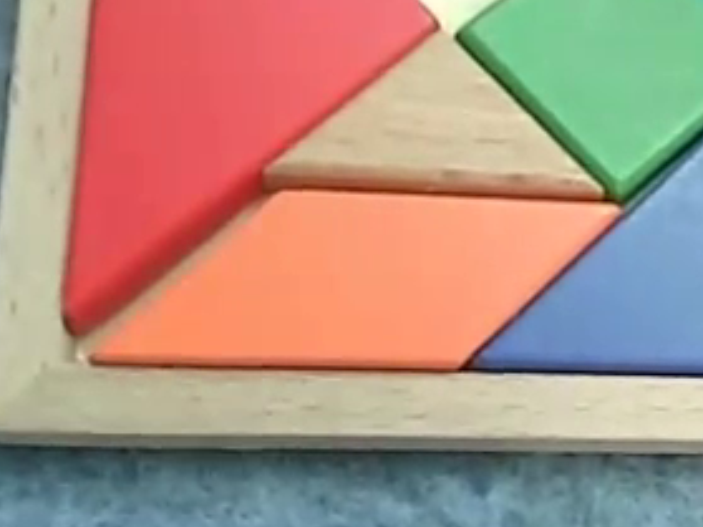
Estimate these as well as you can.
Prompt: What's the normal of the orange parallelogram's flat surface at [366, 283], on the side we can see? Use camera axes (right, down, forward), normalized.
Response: x=-0.04, y=-0.34, z=-0.94

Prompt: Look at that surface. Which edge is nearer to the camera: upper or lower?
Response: lower

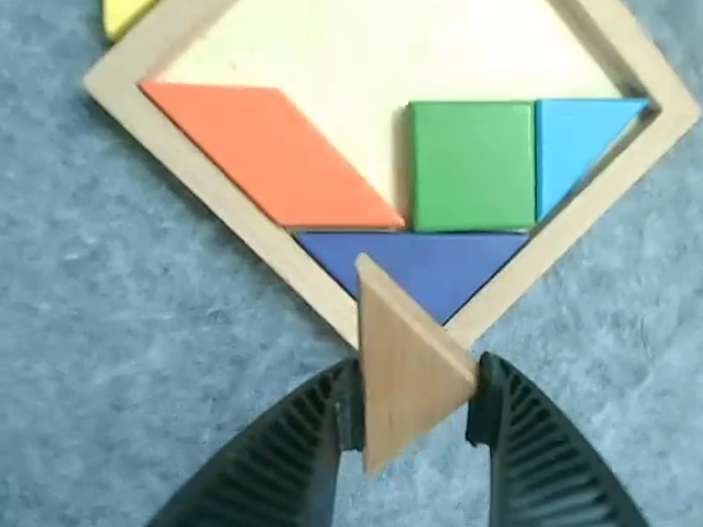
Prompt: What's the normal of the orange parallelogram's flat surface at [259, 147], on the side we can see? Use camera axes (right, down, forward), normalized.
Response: x=0.10, y=0.15, z=-0.98

